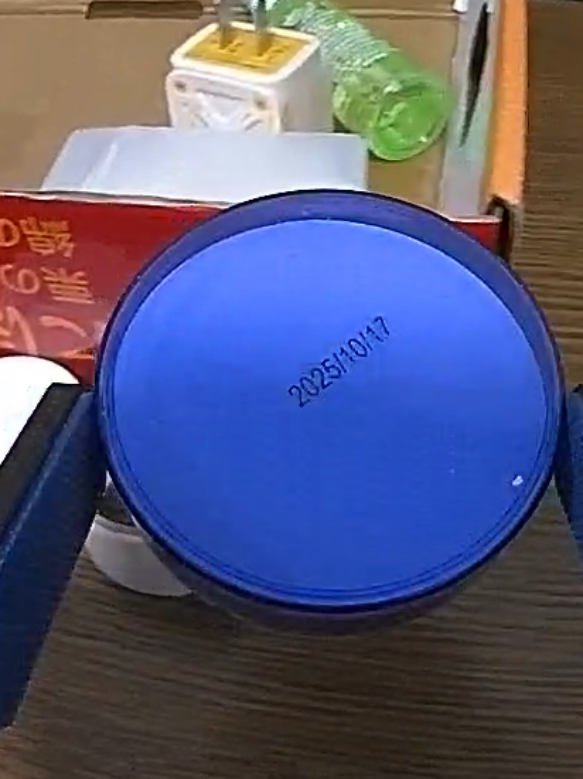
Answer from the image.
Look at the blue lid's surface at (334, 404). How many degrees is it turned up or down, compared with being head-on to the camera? 24° up
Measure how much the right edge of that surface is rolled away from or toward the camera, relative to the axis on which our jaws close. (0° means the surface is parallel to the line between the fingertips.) 2° away from the camera
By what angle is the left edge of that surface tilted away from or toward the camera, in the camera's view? 3° toward the camera
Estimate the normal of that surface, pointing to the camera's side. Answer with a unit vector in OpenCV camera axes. [0.00, -0.42, -0.91]
